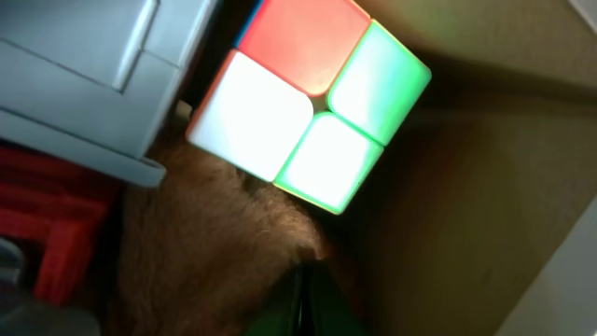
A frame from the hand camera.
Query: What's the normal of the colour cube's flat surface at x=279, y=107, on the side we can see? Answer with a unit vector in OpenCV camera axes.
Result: x=0.22, y=0.30, z=-0.93
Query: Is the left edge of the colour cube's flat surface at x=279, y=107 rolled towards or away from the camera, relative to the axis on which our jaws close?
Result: towards
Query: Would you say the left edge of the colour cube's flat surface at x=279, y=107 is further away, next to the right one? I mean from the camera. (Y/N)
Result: N
